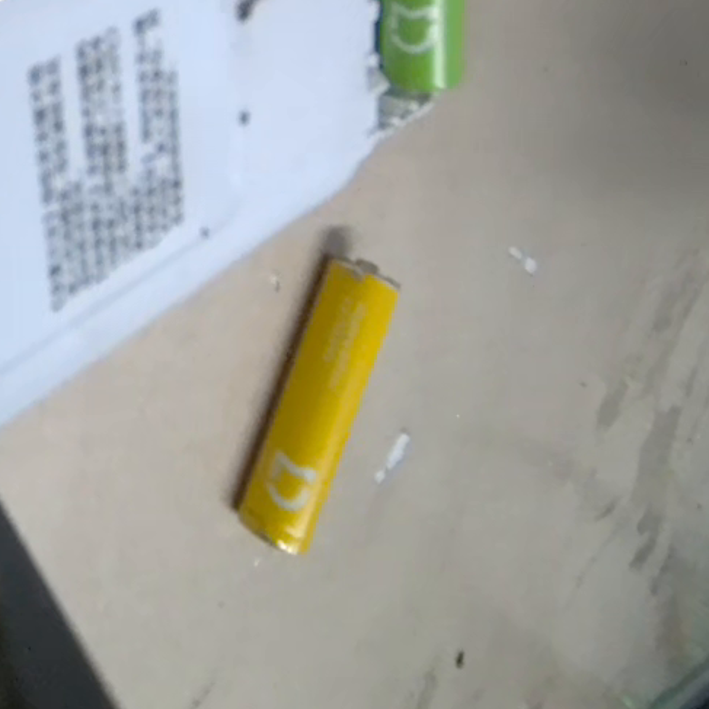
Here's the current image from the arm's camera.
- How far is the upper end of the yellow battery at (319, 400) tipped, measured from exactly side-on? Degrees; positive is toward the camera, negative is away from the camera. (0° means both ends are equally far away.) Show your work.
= Ends: upper (367, 263); lower (268, 541)
Axis, lower to upper (right, down, forward): [0.39, -0.92, -0.06]
Result: 6
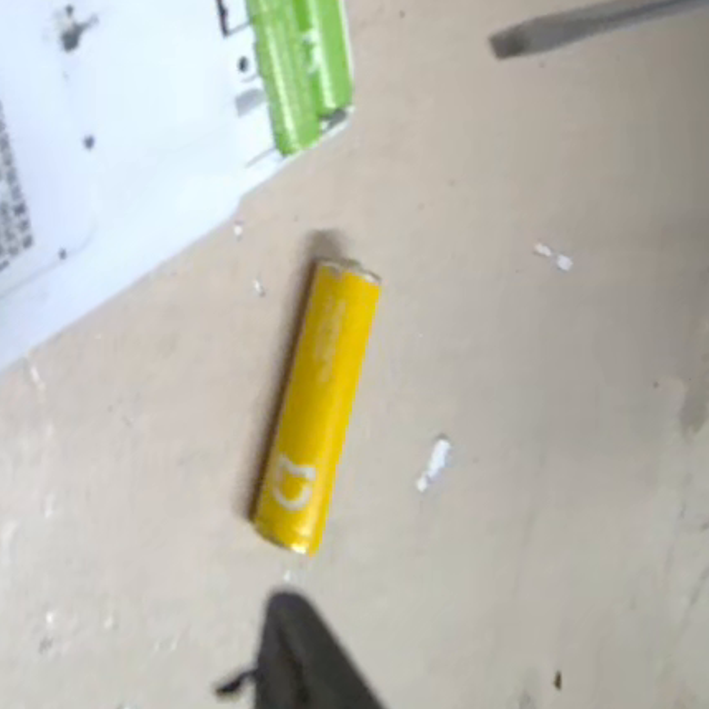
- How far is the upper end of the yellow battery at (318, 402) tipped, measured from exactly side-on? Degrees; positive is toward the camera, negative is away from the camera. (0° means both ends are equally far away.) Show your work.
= Ends: upper (352, 265); lower (282, 546)
Axis, lower to upper (right, down, forward): [0.28, -0.96, -0.05]
Result: 5
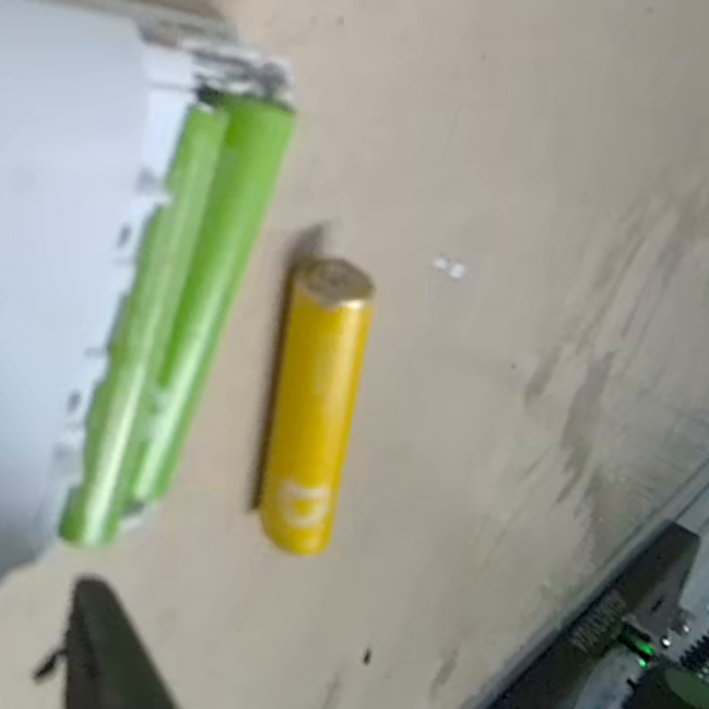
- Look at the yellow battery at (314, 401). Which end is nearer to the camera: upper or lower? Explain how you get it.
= Ends: upper (332, 257); lower (295, 552)
Axis, lower to upper (right, down, forward): [0.16, -0.83, -0.53]
Result: The upper end
